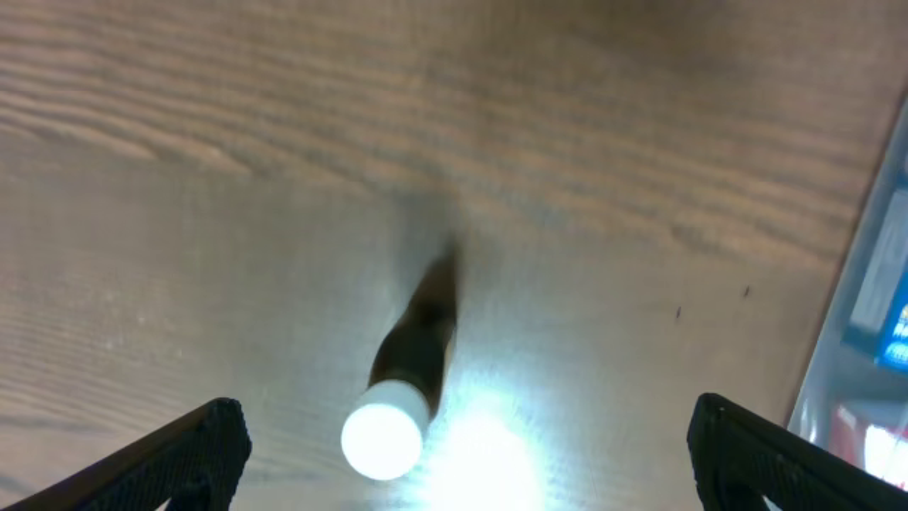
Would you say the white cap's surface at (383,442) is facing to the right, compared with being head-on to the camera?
No.
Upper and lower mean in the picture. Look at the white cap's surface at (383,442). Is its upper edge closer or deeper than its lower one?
Closer.
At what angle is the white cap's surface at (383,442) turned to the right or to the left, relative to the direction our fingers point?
To the left by 5°.
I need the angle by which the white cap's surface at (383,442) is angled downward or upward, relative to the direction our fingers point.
Upward by 20°.
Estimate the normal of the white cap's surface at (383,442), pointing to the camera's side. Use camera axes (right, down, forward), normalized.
(-0.09, 0.11, -0.99)
